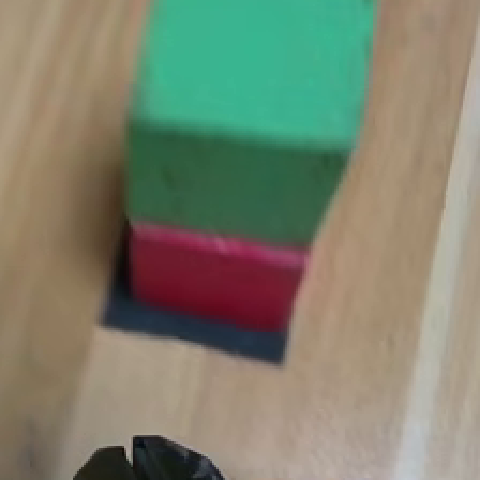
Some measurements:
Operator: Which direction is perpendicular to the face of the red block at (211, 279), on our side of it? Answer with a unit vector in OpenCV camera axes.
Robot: (-0.17, 0.85, -0.50)
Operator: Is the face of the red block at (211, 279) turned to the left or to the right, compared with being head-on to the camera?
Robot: Left
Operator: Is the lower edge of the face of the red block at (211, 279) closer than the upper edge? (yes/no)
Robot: No
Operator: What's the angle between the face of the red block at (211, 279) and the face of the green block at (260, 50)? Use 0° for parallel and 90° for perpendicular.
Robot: 88 degrees
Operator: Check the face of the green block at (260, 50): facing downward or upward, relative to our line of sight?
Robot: Up
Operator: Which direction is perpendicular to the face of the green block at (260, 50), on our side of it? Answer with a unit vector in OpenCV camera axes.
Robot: (0.12, -0.46, -0.88)
